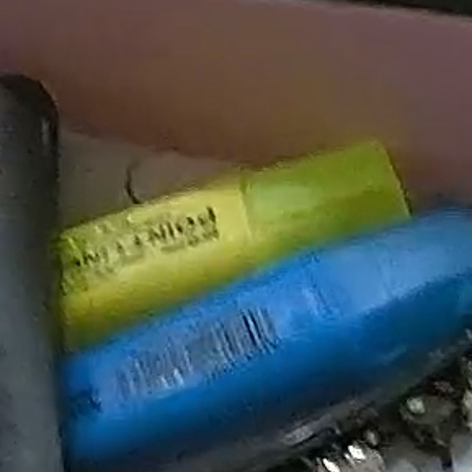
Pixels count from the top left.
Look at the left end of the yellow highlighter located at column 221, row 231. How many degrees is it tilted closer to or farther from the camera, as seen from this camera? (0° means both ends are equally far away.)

Farther by 5°

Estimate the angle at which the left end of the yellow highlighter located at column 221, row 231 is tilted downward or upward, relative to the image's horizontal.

Down by 20°

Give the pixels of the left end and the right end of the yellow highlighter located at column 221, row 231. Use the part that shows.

column 46, row 293 and column 396, row 169

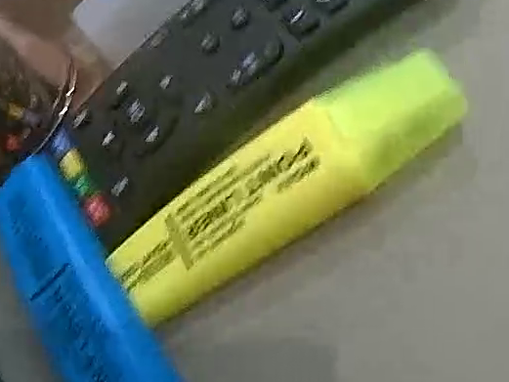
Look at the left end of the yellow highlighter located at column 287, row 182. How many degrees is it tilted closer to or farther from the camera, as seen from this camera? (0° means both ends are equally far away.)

Farther by 6°

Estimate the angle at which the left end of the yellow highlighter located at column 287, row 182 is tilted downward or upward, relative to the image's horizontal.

Down by 36°

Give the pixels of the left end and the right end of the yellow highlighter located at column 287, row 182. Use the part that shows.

column 130, row 303 and column 451, row 73

